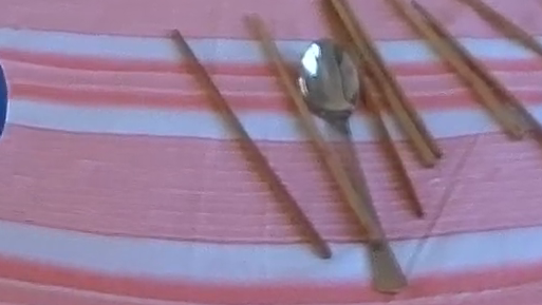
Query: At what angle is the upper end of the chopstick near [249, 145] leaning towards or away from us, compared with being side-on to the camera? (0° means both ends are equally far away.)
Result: 39 degrees away
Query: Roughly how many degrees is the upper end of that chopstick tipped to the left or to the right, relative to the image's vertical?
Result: 34 degrees left
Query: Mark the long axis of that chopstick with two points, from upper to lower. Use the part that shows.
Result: [172, 29] and [329, 257]
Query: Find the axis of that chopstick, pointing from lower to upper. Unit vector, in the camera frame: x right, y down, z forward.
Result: [-0.46, -0.67, 0.59]
